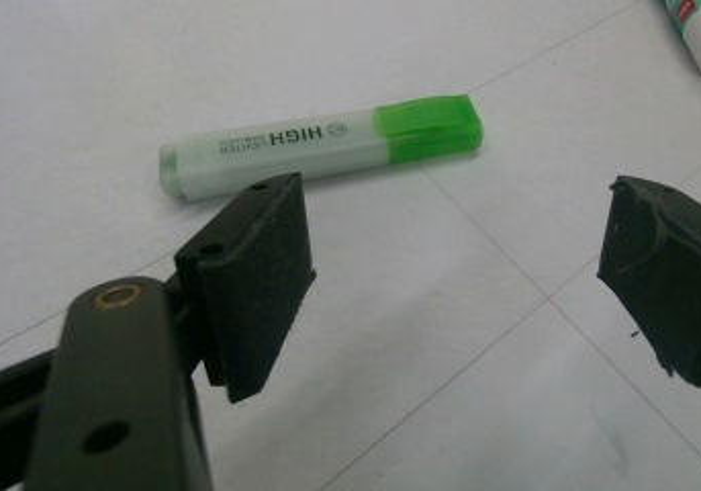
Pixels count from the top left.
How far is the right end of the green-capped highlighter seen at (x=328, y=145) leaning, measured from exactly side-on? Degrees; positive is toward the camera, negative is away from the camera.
-3
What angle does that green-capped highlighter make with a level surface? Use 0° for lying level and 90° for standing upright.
1°
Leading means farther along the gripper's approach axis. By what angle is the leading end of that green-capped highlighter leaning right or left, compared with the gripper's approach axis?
right by 75°
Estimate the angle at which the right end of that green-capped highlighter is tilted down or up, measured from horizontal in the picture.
up by 9°
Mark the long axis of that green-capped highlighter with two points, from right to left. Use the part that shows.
(x=480, y=122) and (x=158, y=173)
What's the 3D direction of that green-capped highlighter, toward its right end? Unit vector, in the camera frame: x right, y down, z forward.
(0.98, -0.20, 0.05)
